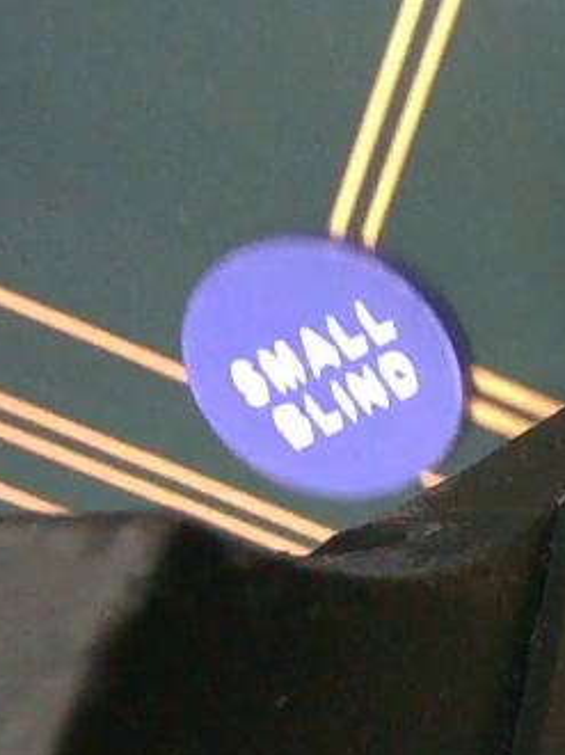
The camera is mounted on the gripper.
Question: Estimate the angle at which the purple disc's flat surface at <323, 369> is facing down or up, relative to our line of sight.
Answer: 30 degrees down.

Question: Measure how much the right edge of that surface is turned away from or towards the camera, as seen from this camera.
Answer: 30 degrees towards the camera.

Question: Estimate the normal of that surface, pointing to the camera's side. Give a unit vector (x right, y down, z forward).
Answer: (-0.47, 0.46, -0.75)

